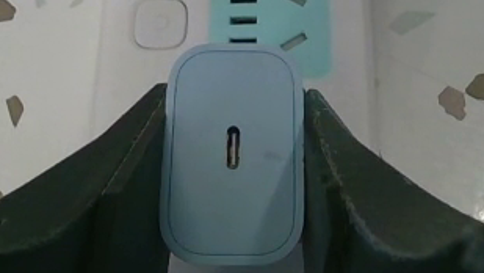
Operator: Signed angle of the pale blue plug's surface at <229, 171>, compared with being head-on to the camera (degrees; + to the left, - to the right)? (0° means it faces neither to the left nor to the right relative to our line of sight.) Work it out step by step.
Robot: Normal (right, down, forward): x=-0.08, y=-0.14, z=-0.99
Result: 6
